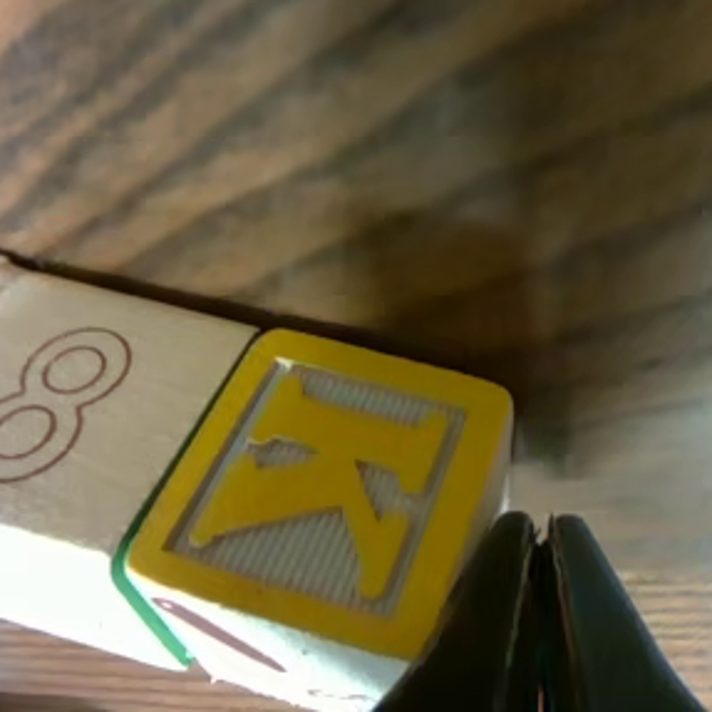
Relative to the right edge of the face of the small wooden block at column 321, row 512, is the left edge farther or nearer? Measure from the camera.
Farther
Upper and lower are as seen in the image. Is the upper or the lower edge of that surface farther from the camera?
Upper
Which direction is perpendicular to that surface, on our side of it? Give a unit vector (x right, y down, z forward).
[-0.11, -0.57, -0.81]
